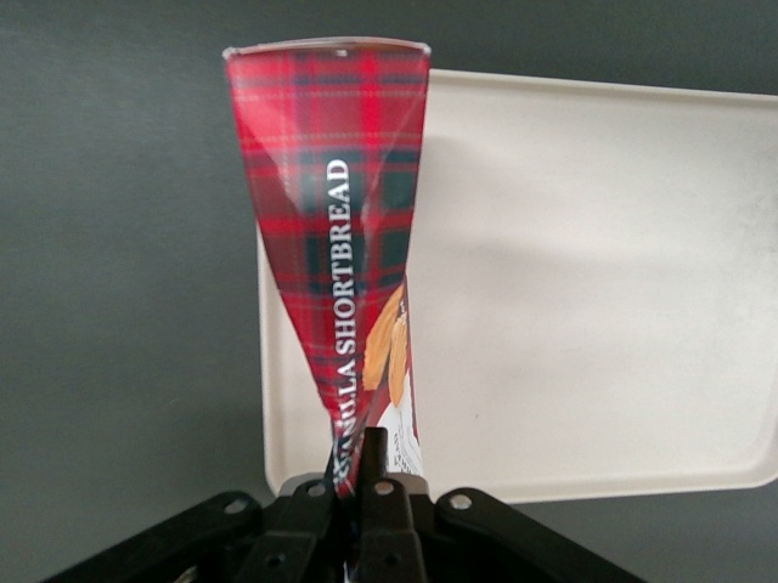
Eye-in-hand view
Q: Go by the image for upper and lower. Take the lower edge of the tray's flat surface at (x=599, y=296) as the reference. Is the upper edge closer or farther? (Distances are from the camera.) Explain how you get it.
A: Normal (right, down, forward): x=0.12, y=0.24, z=-0.96
Result: closer
